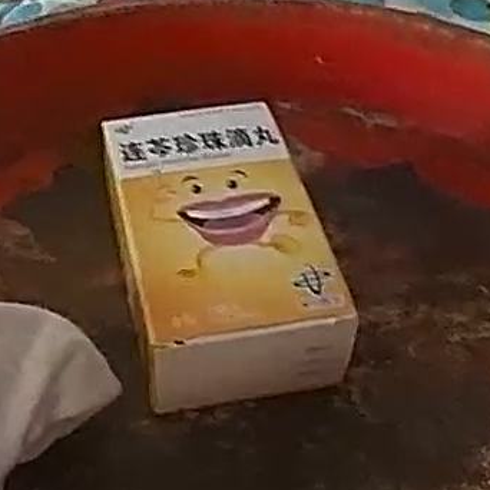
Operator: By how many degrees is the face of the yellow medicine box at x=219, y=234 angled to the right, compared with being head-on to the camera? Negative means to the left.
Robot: 3
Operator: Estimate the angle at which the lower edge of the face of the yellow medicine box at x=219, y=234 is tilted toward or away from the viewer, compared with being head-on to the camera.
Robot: 44° toward the viewer
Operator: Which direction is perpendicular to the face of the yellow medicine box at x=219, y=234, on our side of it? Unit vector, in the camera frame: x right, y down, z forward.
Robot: [0.06, -0.68, -0.73]
